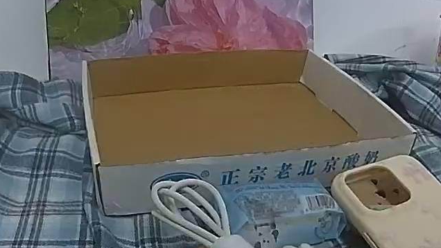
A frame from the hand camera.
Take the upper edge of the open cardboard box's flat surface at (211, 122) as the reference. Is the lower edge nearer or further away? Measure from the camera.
Nearer.

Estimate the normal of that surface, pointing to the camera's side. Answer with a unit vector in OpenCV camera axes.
x=0.07, y=-0.87, z=-0.49

